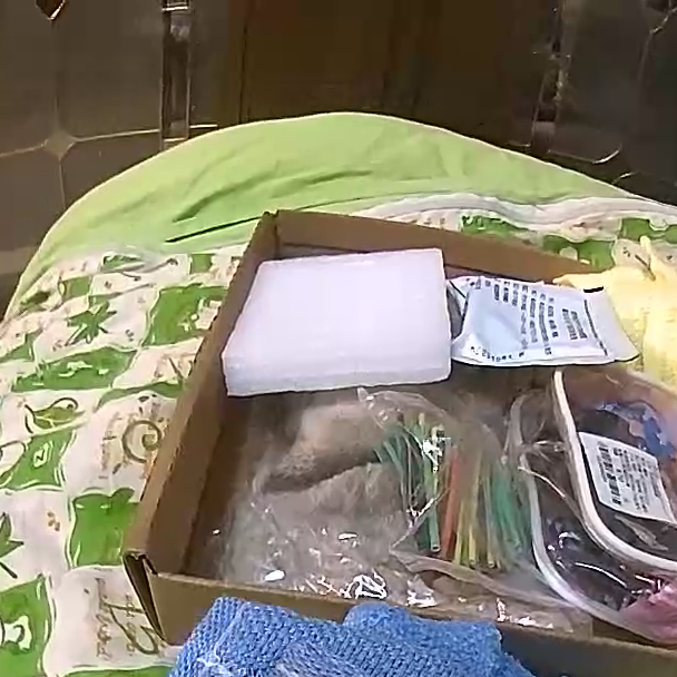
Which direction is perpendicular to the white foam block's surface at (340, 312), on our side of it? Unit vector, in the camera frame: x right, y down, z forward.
[-0.12, -0.85, -0.52]
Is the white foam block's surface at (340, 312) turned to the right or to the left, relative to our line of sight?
left
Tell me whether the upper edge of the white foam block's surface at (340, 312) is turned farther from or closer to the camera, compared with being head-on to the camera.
farther
